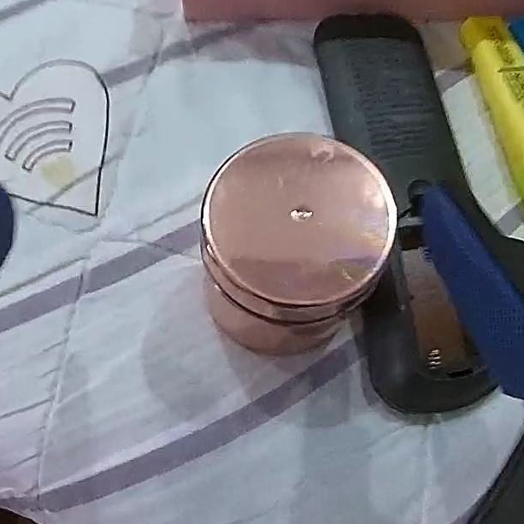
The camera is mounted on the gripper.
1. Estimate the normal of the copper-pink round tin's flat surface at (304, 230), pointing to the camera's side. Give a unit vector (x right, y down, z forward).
x=0.07, y=-0.29, z=-0.95
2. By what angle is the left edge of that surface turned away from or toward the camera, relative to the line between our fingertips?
1 degree away
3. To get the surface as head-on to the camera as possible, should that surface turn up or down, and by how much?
turn it 21 degrees down
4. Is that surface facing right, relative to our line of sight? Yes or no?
yes
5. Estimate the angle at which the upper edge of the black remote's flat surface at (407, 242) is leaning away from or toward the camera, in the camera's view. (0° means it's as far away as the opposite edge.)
23 degrees away
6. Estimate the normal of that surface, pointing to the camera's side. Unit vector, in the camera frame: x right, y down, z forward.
x=0.04, y=-0.34, z=-0.94
